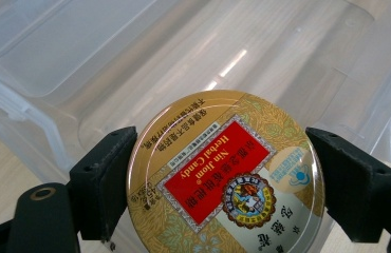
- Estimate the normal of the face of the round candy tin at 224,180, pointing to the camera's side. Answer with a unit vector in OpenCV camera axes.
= (-0.01, -0.31, -0.95)
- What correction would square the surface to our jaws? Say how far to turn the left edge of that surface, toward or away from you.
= turn it 1° away from me
